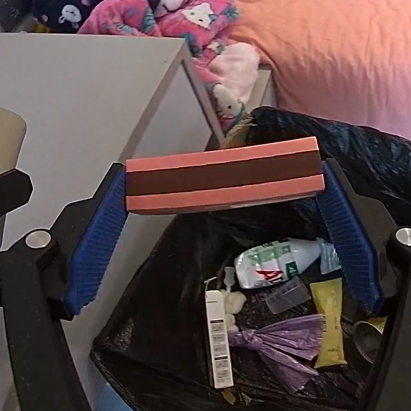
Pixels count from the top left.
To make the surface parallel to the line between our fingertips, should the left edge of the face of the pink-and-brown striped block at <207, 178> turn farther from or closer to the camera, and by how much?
Turn it 7 degrees closer to the camera
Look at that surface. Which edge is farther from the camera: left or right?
Left
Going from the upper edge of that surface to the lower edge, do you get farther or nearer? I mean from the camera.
Nearer
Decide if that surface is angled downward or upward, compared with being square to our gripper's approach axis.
Up
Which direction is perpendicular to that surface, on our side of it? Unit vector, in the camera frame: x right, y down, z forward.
x=-0.16, y=-0.12, z=-0.98
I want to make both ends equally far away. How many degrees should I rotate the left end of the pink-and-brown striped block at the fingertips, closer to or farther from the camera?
Turn it 6 degrees closer to the camera
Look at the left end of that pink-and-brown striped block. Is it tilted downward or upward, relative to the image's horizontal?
Down
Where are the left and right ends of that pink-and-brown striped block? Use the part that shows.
<124, 191> and <321, 163>
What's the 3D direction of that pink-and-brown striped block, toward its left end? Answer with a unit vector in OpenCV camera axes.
x=-0.98, y=0.13, z=0.15
